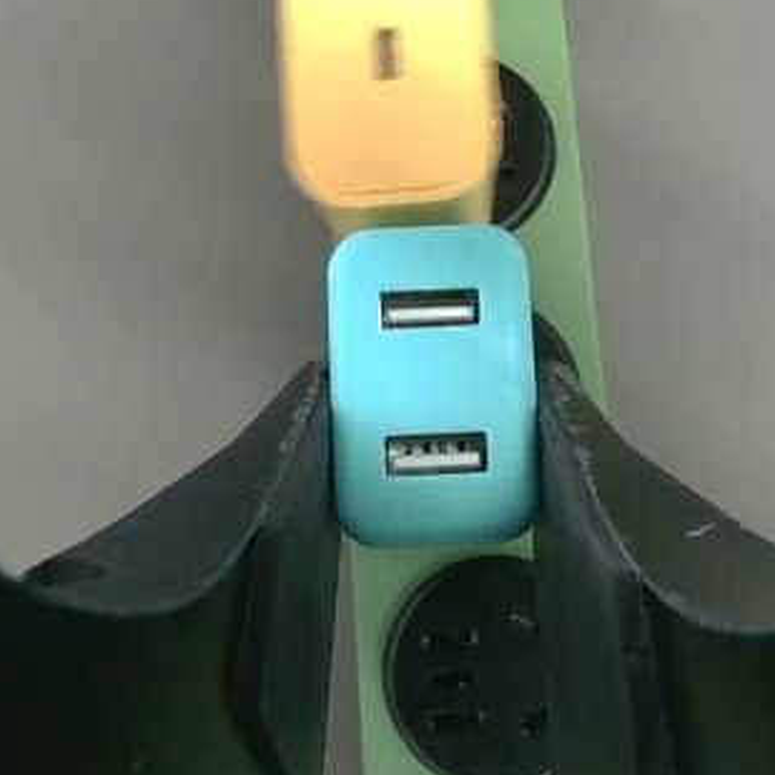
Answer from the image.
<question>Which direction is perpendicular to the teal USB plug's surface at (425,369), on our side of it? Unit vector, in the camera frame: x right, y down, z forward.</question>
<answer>[-0.06, -0.07, -1.00]</answer>
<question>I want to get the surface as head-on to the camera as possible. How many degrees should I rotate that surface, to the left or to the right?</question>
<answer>turn it to the right by 1 deg</answer>
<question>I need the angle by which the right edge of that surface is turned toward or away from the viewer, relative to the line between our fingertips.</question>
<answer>0 deg</answer>
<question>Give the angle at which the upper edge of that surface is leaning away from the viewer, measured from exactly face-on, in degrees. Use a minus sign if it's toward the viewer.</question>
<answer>5</answer>
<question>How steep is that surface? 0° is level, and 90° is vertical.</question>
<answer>0 deg</answer>
